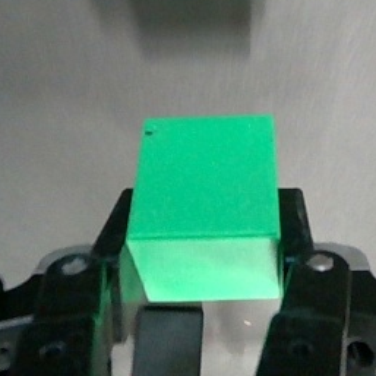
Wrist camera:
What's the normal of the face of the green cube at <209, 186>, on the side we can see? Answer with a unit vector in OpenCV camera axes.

(-0.12, -0.58, -0.80)

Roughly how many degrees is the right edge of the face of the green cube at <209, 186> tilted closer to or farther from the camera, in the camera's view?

closer by 7 degrees

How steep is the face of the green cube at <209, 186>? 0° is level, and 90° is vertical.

89 degrees

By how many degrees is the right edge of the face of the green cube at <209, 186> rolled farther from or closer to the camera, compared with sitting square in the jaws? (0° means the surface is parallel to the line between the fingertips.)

closer by 2 degrees

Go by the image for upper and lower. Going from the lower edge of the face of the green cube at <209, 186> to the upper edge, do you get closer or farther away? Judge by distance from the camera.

farther away

